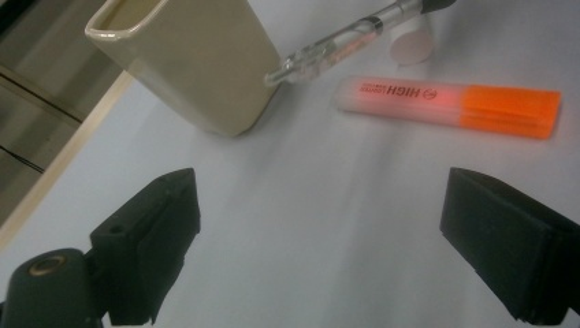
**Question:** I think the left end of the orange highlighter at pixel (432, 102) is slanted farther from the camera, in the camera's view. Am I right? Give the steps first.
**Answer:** Ends: left (336, 91); right (556, 116)
Axis, right to left (right, down, forward): x=-0.78, y=-0.24, z=0.58
Result: yes

